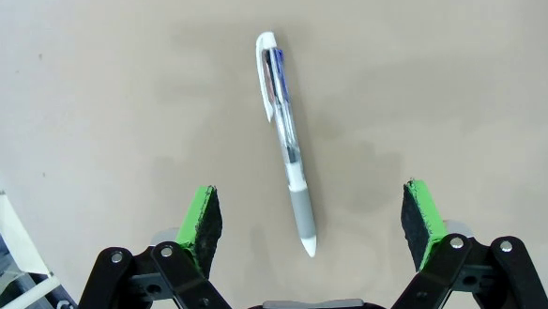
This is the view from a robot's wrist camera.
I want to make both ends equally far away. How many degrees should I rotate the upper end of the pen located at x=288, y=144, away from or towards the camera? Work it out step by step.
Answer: Ends: upper x=263, y=32; lower x=315, y=256
Axis, lower to upper (right, down, forward): (-0.23, -0.94, -0.27)
Result: turn it 16 degrees away from the camera
